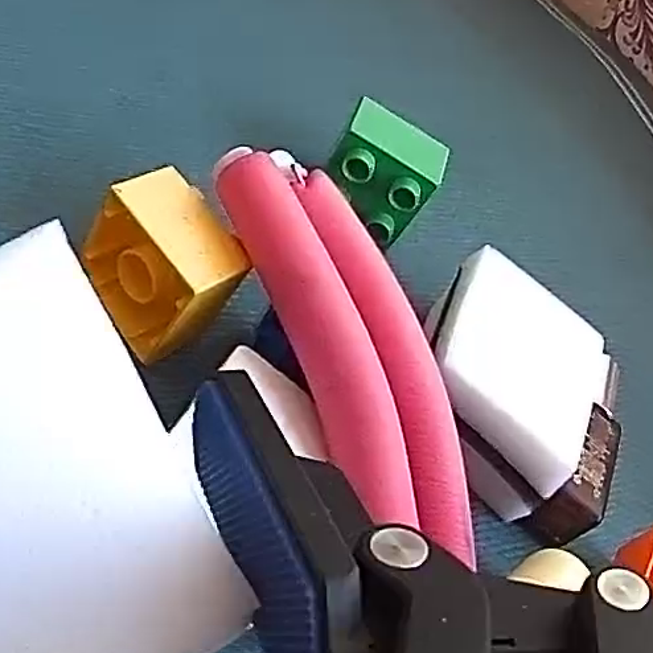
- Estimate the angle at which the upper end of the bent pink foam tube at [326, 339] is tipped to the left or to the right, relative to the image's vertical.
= left by 24°
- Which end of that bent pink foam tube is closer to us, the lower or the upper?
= lower
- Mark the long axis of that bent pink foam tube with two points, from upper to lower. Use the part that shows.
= [235, 148] and [405, 532]
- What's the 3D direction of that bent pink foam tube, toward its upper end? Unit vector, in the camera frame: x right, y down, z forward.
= (-0.41, -0.88, 0.24)
